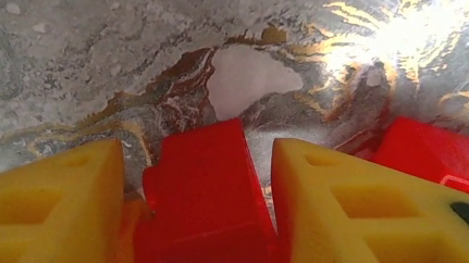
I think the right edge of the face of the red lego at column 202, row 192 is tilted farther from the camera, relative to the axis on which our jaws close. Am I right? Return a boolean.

false

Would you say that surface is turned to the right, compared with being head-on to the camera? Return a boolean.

false

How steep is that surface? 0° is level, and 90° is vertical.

89 degrees

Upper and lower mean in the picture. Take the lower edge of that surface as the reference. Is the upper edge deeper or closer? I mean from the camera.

deeper

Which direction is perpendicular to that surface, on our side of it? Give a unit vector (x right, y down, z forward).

x=-0.22, y=-0.77, z=-0.60

